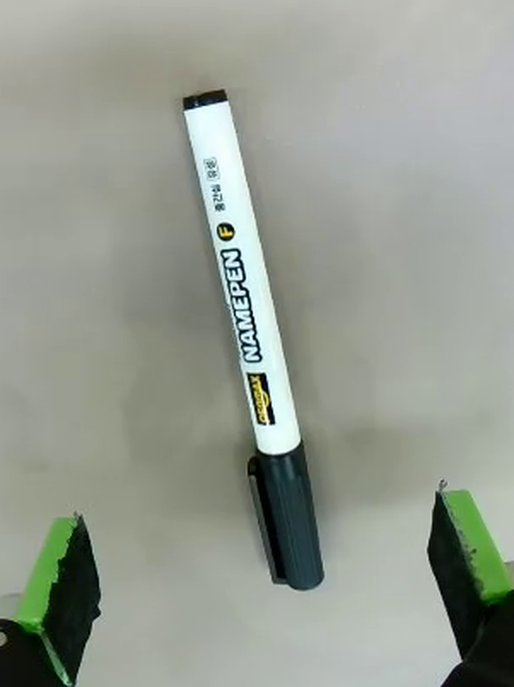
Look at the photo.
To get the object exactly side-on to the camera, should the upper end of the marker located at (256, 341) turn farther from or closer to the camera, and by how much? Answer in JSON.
{"turn": "farther", "degrees": 25}
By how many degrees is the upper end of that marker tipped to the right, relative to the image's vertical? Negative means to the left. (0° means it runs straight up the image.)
-11
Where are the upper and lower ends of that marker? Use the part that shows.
(207, 92) and (301, 590)
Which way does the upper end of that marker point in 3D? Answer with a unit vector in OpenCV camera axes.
x=-0.17, y=-0.92, z=-0.36
